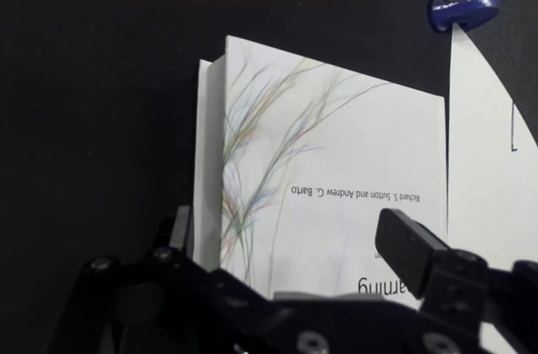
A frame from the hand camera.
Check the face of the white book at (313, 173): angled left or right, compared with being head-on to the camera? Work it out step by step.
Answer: Normal (right, down, forward): [0.58, -0.05, -0.81]
Result: right
